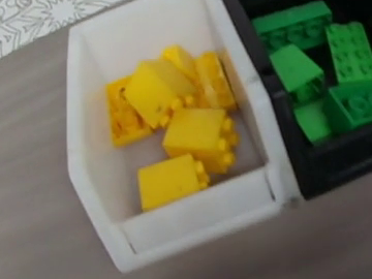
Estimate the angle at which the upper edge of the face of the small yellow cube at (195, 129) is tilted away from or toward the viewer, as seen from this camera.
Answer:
away by 35°
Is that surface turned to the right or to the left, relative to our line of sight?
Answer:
left
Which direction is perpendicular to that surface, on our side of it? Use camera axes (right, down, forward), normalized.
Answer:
x=-0.33, y=-0.52, z=-0.78
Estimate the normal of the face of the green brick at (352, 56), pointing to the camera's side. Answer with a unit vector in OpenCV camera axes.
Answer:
x=-0.30, y=-0.54, z=-0.78
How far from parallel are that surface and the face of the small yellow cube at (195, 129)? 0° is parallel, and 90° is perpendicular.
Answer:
2°
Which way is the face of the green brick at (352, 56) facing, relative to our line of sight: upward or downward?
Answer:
up
